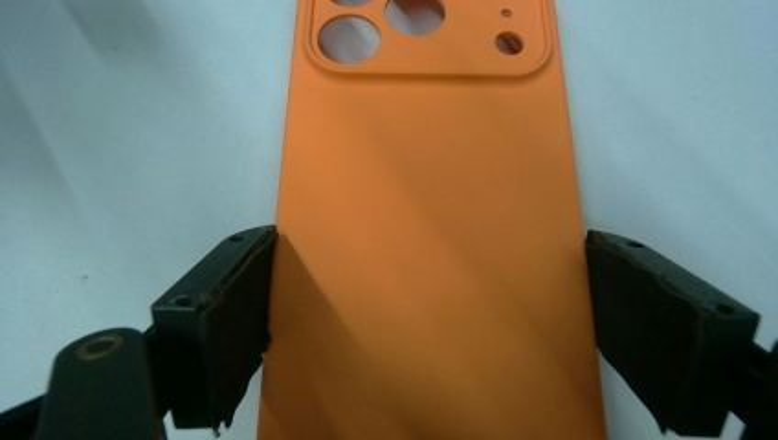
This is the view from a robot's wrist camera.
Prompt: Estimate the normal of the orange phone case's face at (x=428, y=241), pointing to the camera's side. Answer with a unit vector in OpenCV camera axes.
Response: (-0.02, -0.26, -0.97)

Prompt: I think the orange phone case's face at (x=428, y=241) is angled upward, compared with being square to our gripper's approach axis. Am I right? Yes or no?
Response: yes

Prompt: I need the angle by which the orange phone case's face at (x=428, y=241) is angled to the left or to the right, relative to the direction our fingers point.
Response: 2° left

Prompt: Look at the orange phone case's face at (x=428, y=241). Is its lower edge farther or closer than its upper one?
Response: closer

